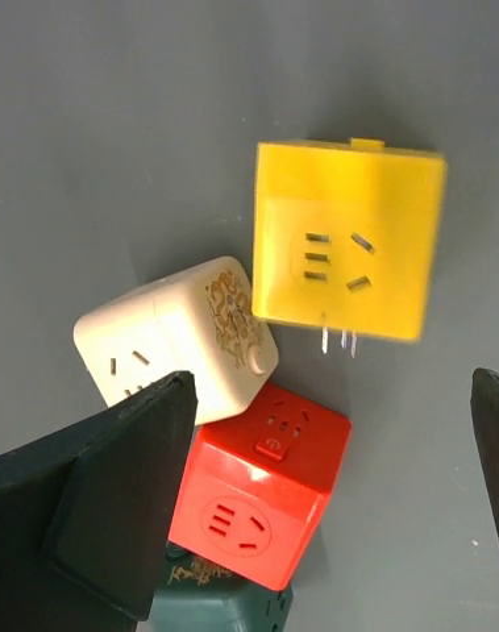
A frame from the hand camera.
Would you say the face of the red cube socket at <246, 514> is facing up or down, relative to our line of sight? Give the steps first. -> Normal (right, down, forward): (-0.34, 0.32, -0.89)
Result: Down.
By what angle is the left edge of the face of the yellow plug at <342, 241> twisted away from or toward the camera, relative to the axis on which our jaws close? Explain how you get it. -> Normal (right, down, forward): (-0.35, 0.30, -0.89)
Line between the fingertips: (0.99, 0.00, -0.17)
Result: Away by 11 degrees.
